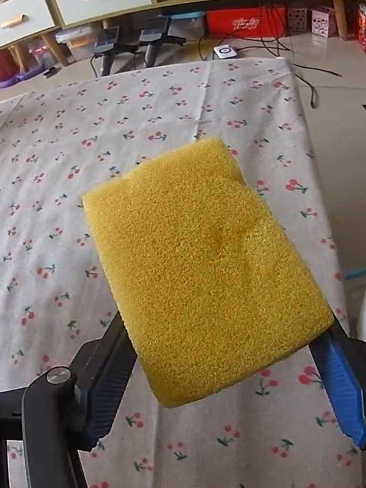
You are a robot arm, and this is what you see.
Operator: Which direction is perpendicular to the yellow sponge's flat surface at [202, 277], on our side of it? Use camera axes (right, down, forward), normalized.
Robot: [-0.15, -0.40, -0.90]
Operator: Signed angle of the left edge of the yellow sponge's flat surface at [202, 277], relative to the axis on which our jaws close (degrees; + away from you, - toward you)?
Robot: 2
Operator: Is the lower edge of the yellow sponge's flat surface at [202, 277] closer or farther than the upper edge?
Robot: closer
